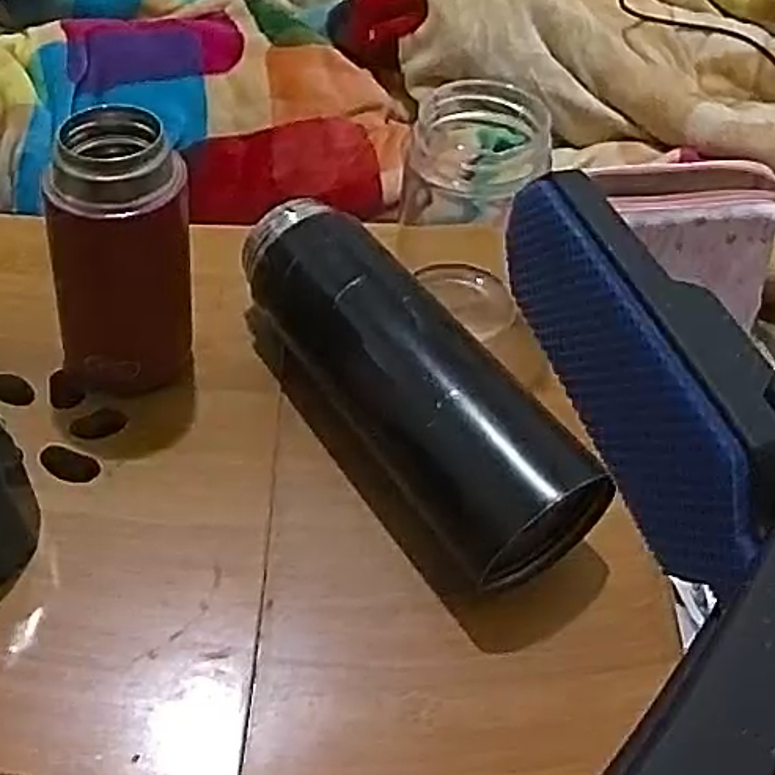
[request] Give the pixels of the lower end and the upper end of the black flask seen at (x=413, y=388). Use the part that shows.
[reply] (x=555, y=560) and (x=270, y=211)
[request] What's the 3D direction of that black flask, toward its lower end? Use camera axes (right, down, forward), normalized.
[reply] [0.52, 0.68, -0.52]
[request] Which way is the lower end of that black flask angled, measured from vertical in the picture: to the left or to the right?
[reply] Right
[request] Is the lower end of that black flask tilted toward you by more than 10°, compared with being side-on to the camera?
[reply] Yes
